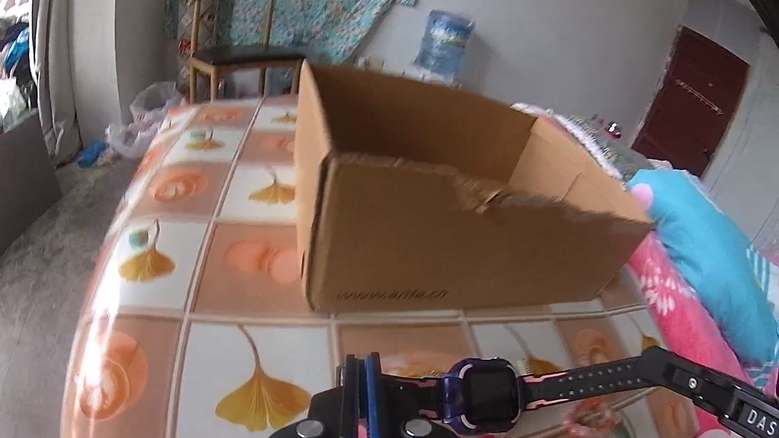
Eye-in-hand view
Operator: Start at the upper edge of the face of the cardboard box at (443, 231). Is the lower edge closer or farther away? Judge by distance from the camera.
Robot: farther away
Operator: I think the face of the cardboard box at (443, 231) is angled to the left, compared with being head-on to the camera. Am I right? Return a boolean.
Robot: false
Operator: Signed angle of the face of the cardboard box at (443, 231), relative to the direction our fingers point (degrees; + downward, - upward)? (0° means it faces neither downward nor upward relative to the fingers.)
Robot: 37
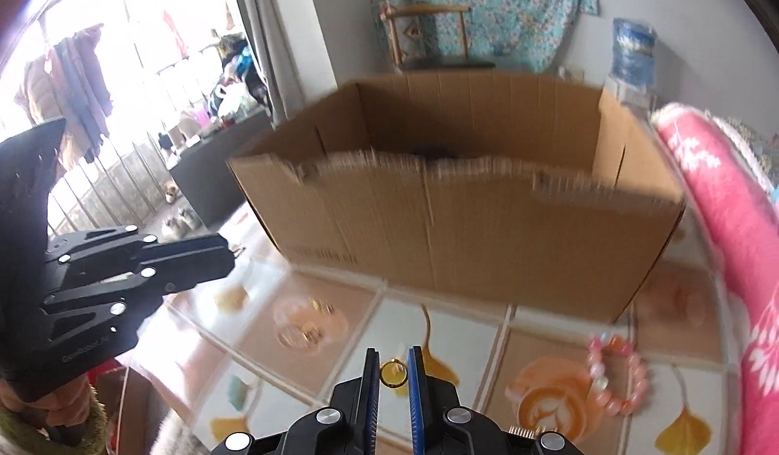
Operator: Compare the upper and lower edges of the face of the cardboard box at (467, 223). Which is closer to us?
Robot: upper
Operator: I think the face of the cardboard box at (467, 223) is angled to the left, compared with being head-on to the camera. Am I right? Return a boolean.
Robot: true
